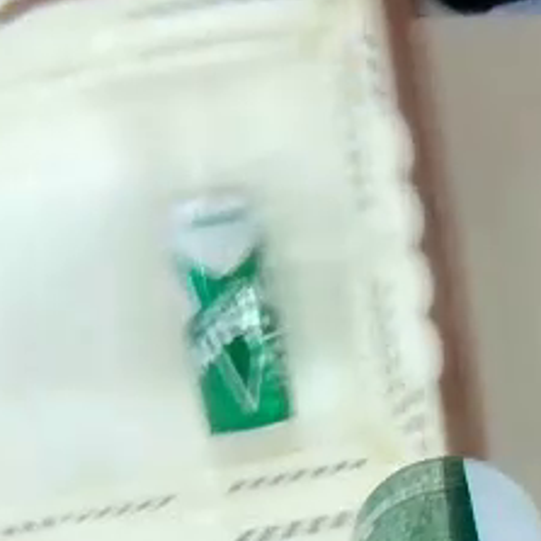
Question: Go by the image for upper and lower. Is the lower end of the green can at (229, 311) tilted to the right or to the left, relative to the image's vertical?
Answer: Right

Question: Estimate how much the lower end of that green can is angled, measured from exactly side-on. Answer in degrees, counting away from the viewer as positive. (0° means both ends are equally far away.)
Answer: 5

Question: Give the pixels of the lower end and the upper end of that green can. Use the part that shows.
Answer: (254, 427) and (207, 194)

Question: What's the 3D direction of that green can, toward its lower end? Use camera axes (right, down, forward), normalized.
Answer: x=0.19, y=0.98, z=0.06

